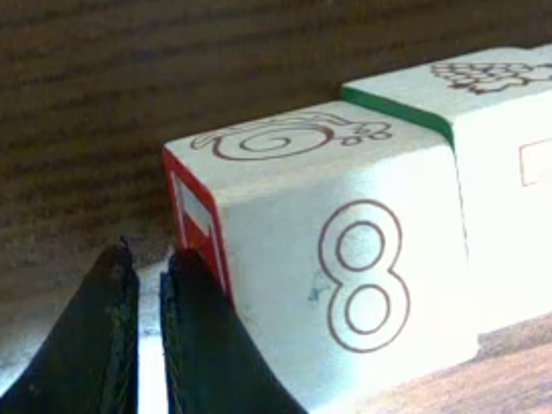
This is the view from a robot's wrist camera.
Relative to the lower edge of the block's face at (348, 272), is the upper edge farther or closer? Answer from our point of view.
closer
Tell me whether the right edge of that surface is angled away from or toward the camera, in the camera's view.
away
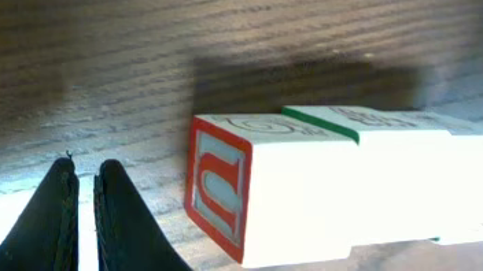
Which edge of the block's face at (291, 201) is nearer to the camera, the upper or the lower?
upper
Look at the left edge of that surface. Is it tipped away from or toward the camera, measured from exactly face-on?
toward
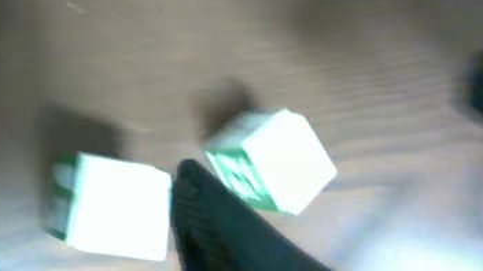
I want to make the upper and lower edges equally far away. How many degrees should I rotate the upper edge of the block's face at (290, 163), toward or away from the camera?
turn it toward the camera by 2°
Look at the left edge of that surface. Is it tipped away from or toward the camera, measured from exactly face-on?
toward
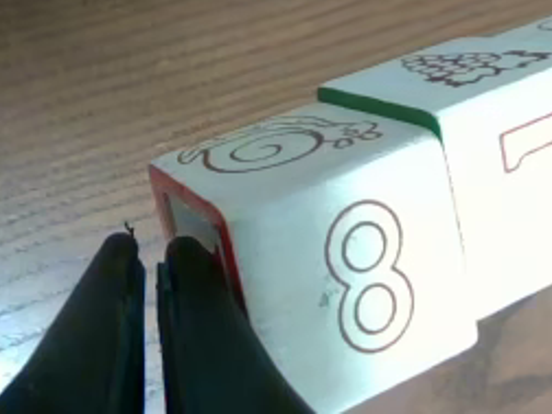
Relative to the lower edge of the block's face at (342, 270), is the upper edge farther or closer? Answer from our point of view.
closer
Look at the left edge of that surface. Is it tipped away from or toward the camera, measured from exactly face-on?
toward
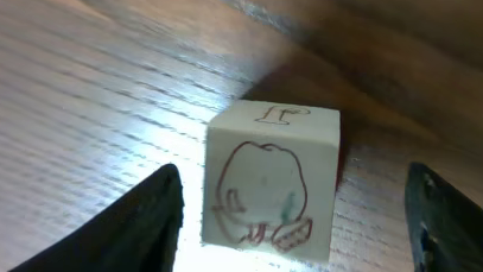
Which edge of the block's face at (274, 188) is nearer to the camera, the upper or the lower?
upper
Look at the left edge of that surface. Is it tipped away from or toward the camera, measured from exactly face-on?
away
